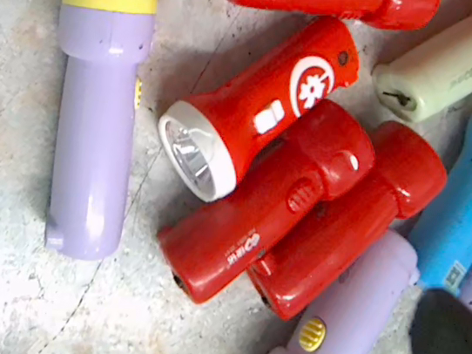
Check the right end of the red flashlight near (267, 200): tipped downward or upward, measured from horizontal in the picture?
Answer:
Upward.
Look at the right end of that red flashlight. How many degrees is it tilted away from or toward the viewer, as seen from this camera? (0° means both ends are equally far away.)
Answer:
Away from the viewer by 13°.
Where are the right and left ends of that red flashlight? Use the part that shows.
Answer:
(358, 123) and (174, 277)
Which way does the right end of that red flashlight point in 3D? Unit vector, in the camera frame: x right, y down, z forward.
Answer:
[0.79, -0.59, 0.20]
